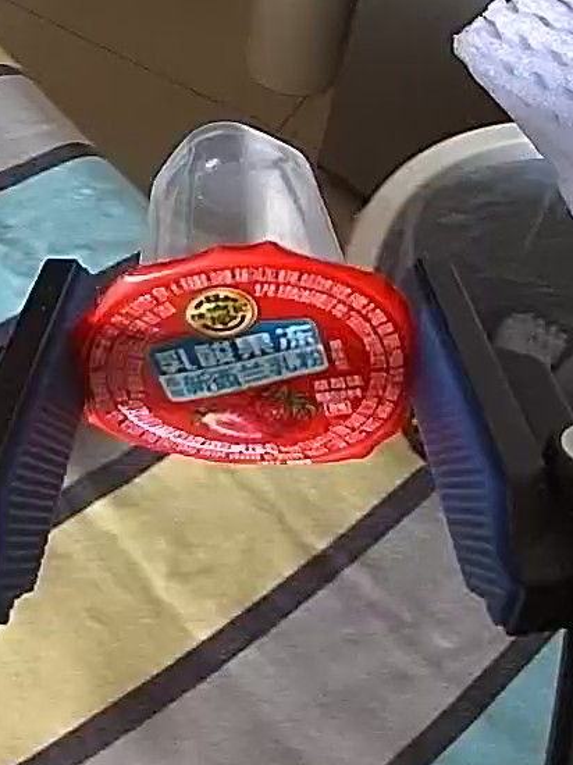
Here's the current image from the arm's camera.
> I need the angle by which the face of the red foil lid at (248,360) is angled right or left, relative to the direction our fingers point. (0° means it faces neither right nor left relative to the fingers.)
left by 1 deg
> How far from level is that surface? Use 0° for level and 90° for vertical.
66 deg
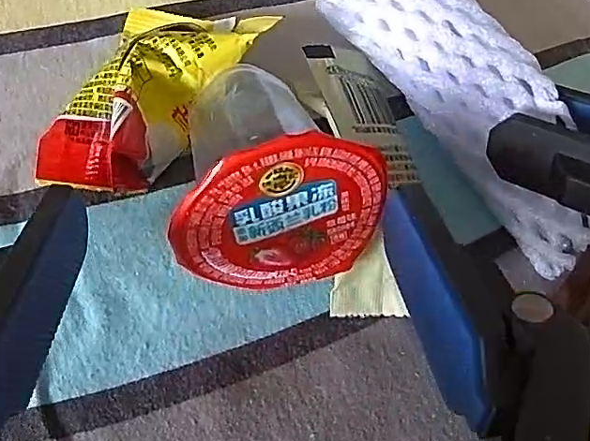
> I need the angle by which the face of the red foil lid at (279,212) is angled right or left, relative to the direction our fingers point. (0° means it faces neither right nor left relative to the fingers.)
right by 10 deg
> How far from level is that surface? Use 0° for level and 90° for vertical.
62 deg
